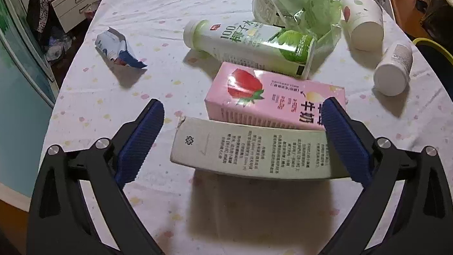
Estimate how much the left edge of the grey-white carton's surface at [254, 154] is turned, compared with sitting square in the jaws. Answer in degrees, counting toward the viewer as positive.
-1

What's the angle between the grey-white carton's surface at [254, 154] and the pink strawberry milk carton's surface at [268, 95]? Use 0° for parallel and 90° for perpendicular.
4°

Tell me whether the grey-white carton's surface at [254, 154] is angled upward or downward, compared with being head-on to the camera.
up

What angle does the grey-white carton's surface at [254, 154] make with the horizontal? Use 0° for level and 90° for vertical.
3°

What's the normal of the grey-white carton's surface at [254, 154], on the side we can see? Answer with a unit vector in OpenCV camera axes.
[-0.05, -0.37, -0.93]

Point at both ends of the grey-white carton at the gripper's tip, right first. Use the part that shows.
[349, 159] and [174, 136]

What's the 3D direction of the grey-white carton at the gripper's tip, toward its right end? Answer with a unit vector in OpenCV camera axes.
[0.97, 0.19, -0.13]

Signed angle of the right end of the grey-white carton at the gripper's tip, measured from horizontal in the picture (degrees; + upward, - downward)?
-8

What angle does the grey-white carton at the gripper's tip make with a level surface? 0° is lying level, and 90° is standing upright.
0°

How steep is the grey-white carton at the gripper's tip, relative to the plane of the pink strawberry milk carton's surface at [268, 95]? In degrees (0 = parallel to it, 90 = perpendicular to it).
2°

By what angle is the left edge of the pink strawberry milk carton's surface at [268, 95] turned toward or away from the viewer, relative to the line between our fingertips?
2° toward

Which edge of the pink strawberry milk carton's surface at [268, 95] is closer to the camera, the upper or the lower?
lower

